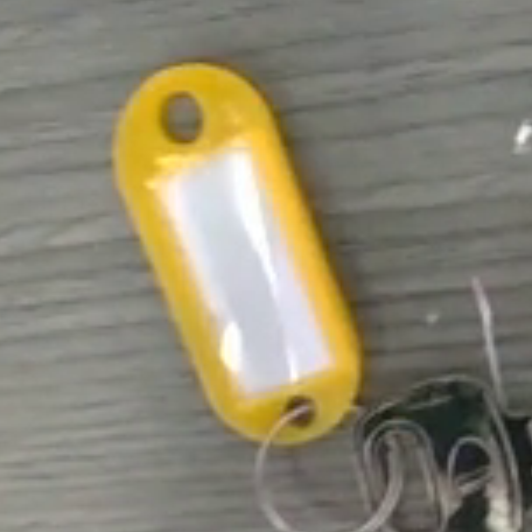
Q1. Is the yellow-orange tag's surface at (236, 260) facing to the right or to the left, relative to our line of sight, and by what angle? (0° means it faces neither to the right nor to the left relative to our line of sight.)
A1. Left by 16°.

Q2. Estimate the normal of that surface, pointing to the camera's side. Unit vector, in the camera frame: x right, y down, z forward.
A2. (-0.26, 0.06, -0.96)

